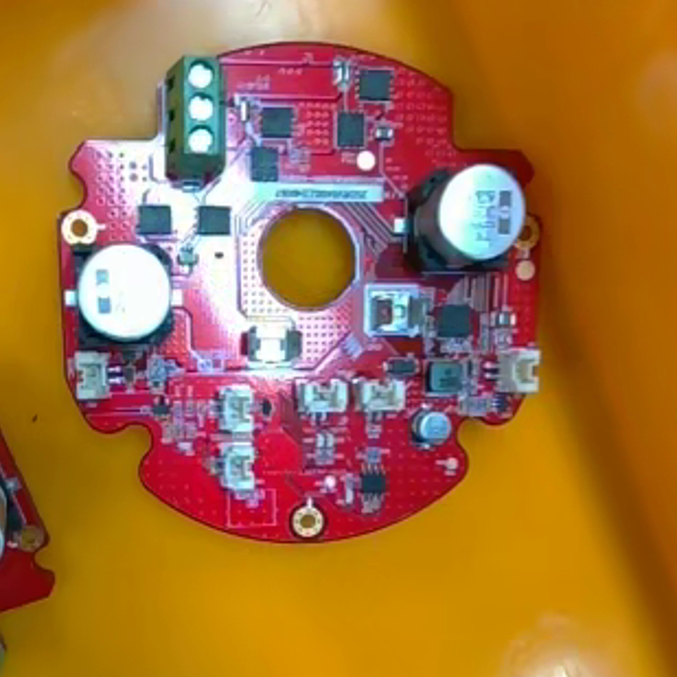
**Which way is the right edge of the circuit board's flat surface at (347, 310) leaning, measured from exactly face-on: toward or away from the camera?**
away

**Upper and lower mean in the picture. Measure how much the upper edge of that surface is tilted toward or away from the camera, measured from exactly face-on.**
4 degrees away

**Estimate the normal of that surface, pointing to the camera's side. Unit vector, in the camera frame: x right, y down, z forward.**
[0.23, -0.03, -0.97]

